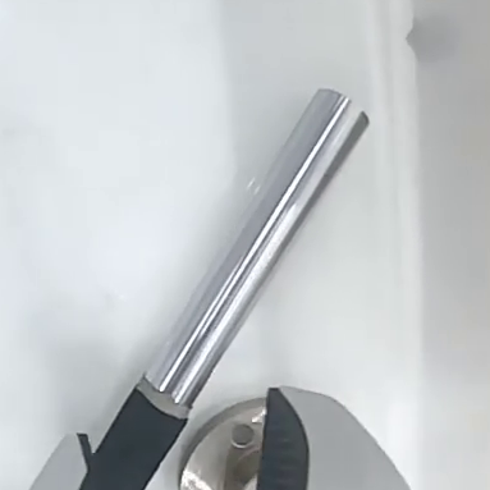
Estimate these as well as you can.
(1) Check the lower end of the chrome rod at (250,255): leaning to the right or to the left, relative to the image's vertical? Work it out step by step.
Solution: Ends: lower (164,400); upper (344,95)
Result: Left.
